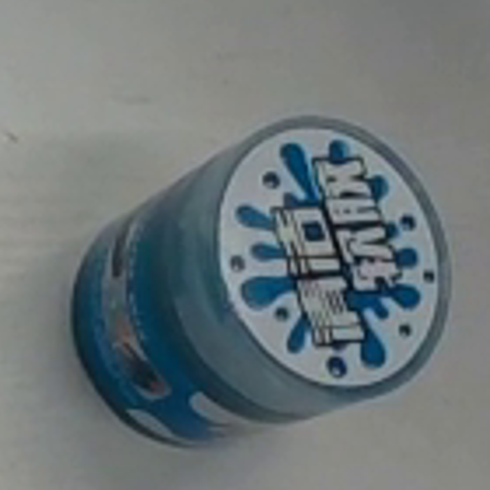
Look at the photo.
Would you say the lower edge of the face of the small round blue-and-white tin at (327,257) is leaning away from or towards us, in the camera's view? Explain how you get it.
Normal (right, down, forward): (0.52, -0.26, -0.82)
Result: Towards us.

